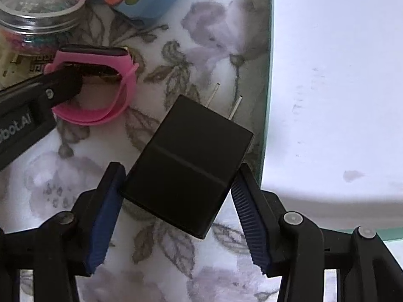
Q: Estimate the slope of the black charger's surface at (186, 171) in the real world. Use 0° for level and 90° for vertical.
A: 13°
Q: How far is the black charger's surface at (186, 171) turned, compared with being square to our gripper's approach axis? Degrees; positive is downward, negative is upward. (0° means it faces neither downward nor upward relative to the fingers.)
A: -34
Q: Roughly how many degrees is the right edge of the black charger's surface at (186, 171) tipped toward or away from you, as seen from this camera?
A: away by 3°
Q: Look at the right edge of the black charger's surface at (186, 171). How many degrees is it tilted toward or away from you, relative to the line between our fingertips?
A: away by 1°
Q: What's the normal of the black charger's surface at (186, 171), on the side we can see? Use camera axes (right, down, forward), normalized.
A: x=0.11, y=-0.14, z=-0.98
